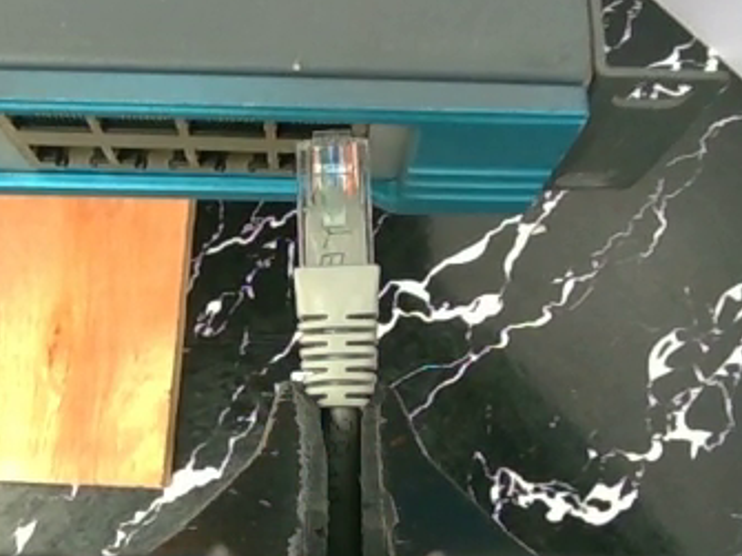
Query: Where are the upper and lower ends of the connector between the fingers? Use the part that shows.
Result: (x=327, y=133) and (x=346, y=409)
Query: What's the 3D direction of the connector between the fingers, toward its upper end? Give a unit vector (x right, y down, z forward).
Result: (-0.07, -0.99, 0.13)
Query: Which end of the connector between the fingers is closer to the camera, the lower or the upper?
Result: lower
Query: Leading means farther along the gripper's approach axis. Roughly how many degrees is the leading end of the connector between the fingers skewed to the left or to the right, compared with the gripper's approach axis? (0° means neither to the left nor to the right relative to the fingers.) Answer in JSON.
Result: {"direction": "left", "degrees": 4}
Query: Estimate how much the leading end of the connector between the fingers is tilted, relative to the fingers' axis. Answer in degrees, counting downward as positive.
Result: -33
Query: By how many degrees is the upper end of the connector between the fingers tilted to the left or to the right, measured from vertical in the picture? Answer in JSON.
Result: {"direction": "left", "degrees": 4}
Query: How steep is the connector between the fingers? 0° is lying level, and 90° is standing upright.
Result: 8°
